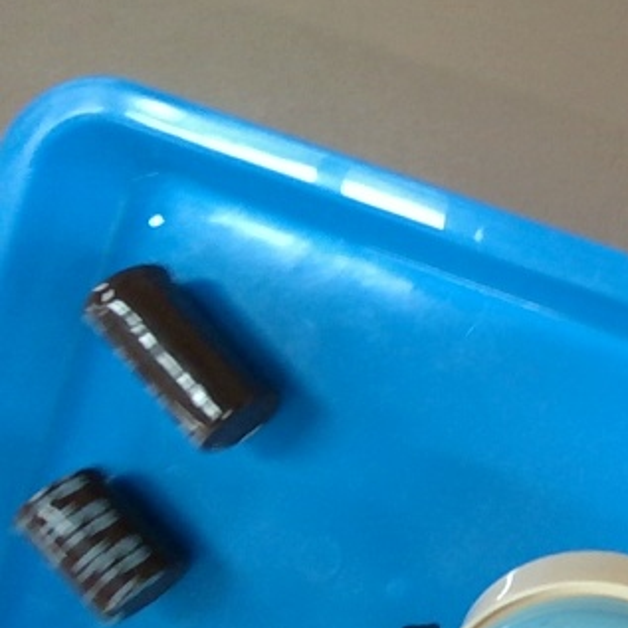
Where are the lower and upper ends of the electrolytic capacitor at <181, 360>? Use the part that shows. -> <245, 437> and <111, 277>
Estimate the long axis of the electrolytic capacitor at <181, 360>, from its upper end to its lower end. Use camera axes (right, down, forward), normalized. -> [0.58, 0.73, -0.37]
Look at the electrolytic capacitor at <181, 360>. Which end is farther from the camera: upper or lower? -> upper
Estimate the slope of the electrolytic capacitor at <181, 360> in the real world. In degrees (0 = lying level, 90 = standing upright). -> 0 deg
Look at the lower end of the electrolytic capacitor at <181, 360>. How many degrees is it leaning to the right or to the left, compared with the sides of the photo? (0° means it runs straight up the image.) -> right by 40 deg
